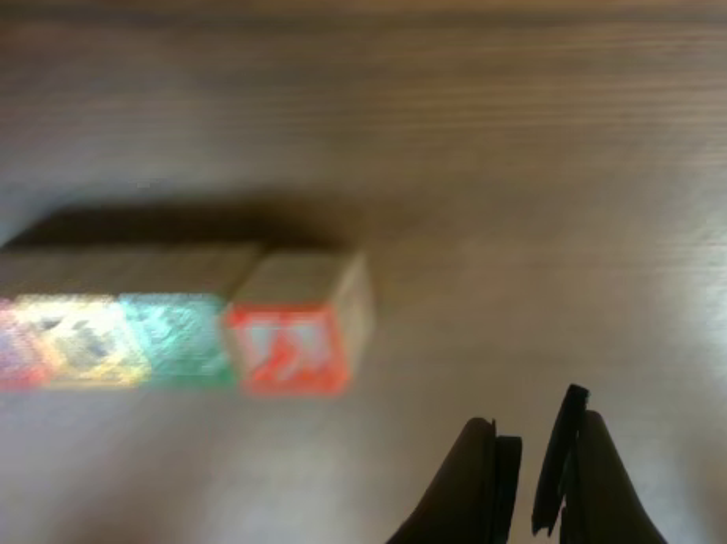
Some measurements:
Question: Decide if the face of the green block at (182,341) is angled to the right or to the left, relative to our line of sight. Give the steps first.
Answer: Normal (right, down, forward): (-0.27, 0.55, -0.79)
Result: To the left.

